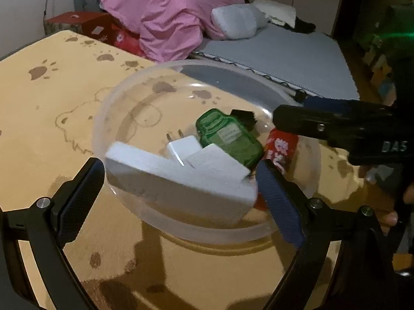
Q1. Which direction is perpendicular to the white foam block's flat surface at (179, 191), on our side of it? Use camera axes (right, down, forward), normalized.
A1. x=-0.13, y=0.68, z=-0.72

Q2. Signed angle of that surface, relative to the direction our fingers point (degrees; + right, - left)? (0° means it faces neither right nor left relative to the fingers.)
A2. -15

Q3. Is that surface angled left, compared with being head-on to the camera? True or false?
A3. True

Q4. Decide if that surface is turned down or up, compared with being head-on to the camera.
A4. Down

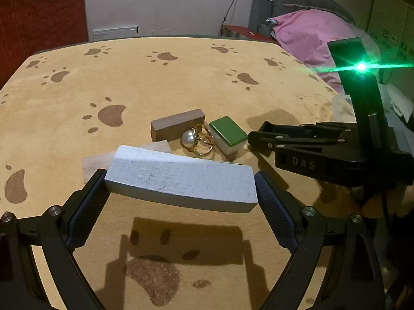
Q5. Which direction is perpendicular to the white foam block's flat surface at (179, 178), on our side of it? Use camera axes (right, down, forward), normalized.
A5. x=0.18, y=-0.60, z=-0.78

